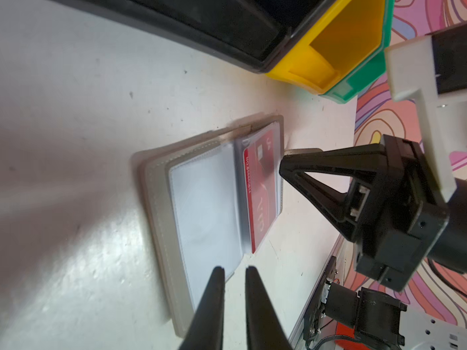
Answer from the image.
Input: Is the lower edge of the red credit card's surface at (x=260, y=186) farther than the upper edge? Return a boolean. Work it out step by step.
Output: Normal (right, down, forward): x=0.84, y=0.12, z=-0.54
Result: true
